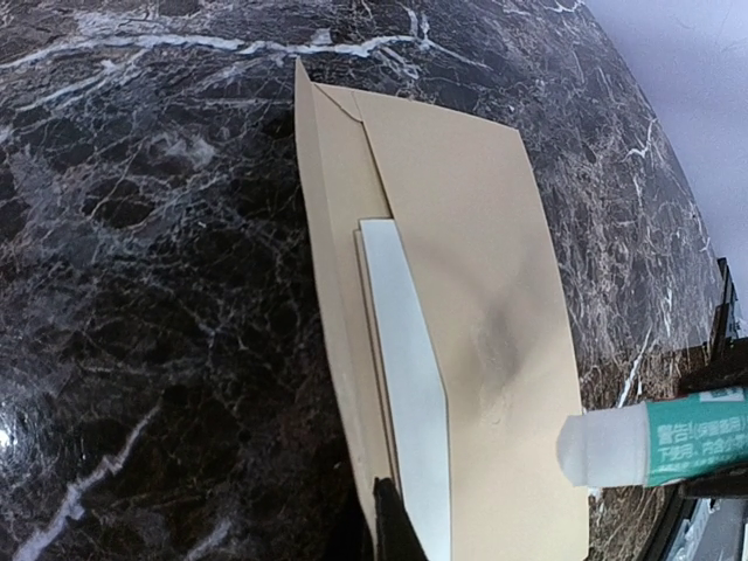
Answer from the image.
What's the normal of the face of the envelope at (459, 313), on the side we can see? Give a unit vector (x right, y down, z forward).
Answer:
(0.49, -0.25, -0.84)
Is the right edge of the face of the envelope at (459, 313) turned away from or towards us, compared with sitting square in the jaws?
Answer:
Away
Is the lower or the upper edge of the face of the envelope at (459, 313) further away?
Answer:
Upper
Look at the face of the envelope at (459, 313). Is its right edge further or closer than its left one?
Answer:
Further
